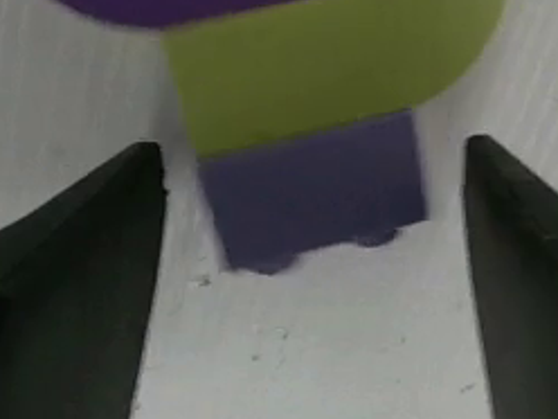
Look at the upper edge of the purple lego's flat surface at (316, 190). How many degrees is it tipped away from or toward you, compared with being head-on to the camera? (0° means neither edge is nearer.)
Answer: 32 deg toward
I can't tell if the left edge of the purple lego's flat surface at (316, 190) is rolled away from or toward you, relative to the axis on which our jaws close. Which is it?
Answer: toward
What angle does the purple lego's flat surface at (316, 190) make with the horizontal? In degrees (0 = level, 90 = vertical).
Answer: 3 deg
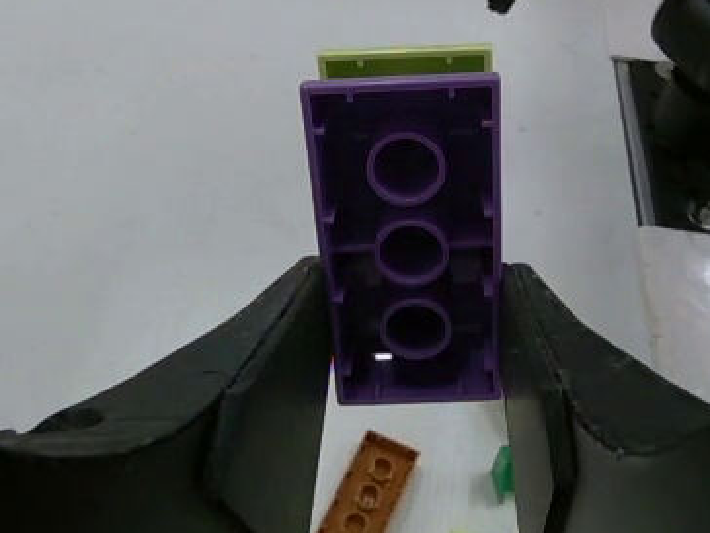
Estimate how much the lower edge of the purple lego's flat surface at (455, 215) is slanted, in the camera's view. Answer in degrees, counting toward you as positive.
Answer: -25
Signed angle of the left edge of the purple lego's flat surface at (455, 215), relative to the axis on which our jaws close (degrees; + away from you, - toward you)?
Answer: 2
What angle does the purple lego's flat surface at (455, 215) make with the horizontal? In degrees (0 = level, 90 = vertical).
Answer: 67 deg
